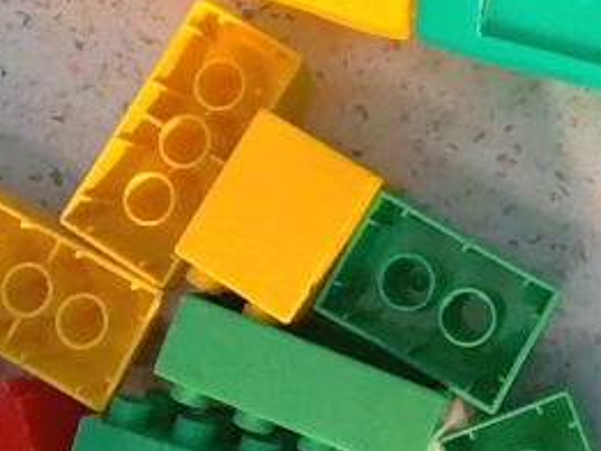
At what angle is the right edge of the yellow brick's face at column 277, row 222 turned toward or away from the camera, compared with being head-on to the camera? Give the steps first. Normal (right, down, forward): x=-0.30, y=-0.06, z=-0.95
Result: 19° toward the camera
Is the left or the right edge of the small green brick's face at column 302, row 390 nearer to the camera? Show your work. Normal (right, down, forward): x=-0.30, y=-0.05, z=-0.95
Result: the right edge
